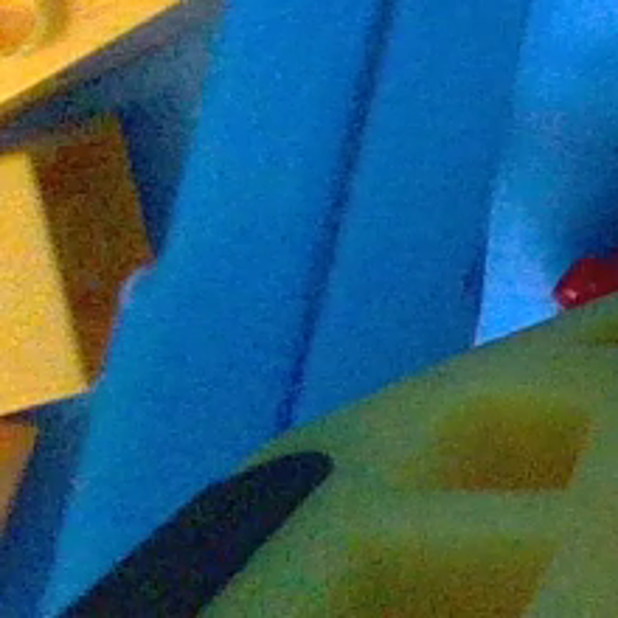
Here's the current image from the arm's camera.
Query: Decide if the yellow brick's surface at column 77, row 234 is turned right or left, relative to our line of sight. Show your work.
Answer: Normal (right, down, forward): x=0.89, y=-0.25, z=-0.37
Result: right
